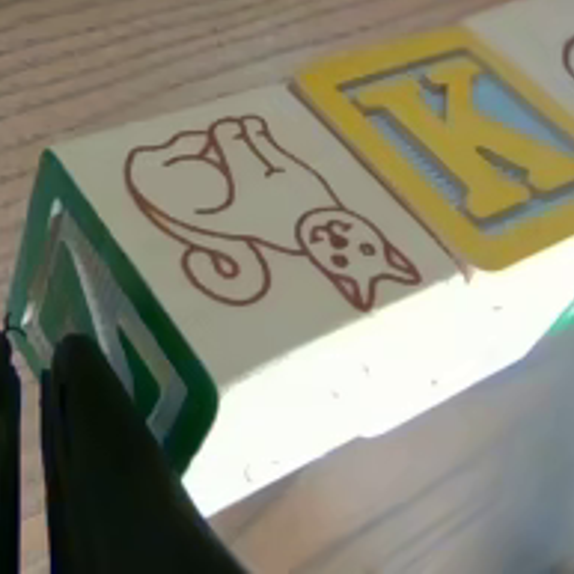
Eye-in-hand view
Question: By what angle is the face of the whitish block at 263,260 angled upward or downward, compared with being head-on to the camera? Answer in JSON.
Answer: {"direction": "up", "degrees": 38}

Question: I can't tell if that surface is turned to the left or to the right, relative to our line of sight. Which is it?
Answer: right

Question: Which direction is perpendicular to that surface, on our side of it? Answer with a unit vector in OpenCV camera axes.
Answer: x=0.35, y=-0.56, z=-0.75

